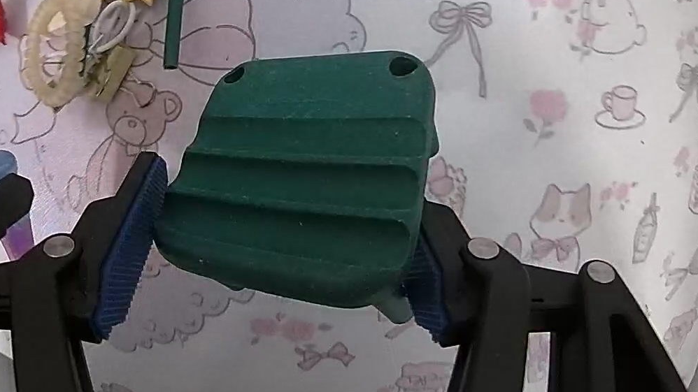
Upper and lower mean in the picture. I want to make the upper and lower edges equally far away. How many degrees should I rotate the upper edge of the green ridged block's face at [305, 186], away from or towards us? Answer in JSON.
{"turn": "towards", "degrees": 27}
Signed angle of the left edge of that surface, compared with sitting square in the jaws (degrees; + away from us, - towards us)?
21
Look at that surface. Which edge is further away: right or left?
left
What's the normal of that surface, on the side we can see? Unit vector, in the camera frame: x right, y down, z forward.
(-0.21, -0.41, -0.89)
